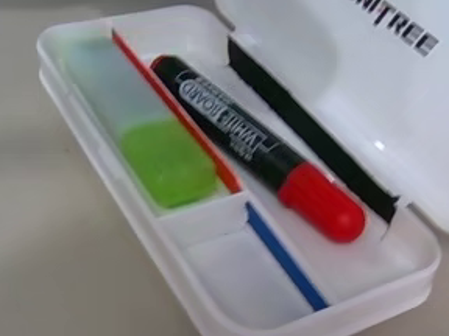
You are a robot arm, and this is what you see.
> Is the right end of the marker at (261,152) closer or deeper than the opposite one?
closer
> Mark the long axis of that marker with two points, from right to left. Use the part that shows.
(359,236) and (154,61)
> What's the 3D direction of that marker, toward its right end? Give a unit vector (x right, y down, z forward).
x=0.62, y=0.53, z=-0.58
